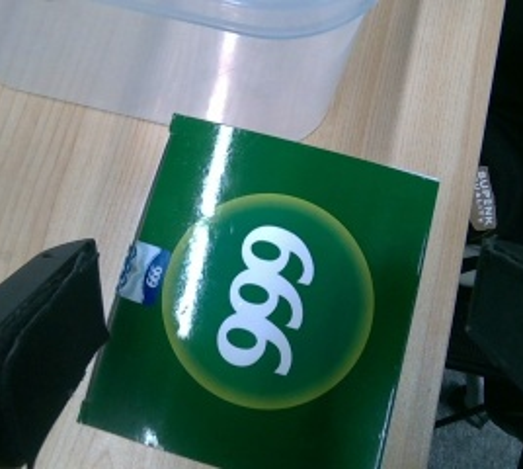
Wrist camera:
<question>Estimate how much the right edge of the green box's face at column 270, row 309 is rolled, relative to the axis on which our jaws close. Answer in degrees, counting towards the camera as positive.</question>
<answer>1</answer>
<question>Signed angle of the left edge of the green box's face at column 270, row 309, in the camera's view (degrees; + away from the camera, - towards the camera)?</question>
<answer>-2</answer>
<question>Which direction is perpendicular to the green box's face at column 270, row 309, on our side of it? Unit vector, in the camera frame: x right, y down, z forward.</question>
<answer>(0.02, -0.17, -0.99)</answer>
